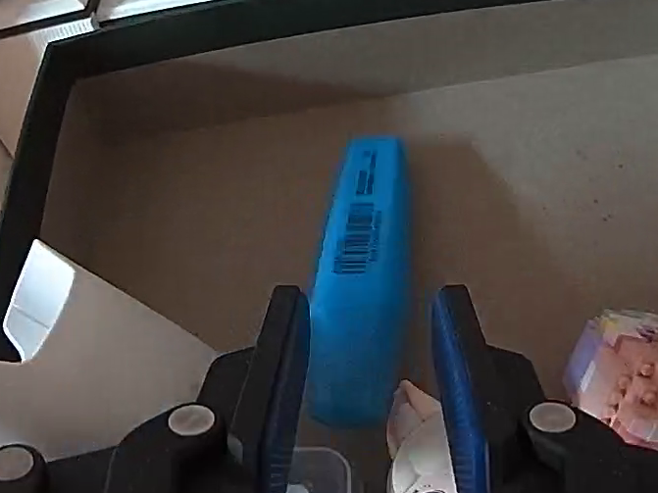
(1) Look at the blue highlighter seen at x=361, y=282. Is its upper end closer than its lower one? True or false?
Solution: false
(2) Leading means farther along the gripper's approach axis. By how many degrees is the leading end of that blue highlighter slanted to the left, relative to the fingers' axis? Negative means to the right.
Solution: -6
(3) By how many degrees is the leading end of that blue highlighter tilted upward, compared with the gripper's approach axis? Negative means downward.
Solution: 26
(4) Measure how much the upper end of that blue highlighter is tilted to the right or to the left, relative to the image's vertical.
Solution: 6 degrees right
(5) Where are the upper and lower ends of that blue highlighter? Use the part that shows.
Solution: x=377, y=135 and x=345, y=428
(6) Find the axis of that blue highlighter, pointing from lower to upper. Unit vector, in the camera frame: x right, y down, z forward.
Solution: (0.12, -0.77, 0.63)
